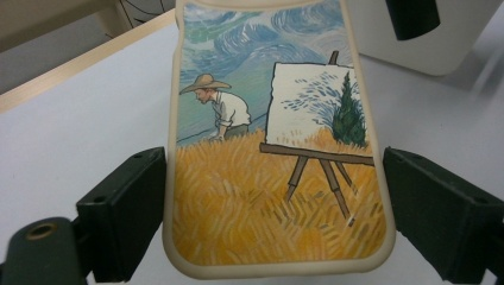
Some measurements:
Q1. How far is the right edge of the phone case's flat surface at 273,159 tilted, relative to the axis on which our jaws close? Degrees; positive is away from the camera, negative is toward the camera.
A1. -1

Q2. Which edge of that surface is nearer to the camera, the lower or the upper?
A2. Lower.

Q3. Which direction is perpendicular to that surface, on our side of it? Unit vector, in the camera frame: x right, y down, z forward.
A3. (-0.01, -0.38, -0.92)

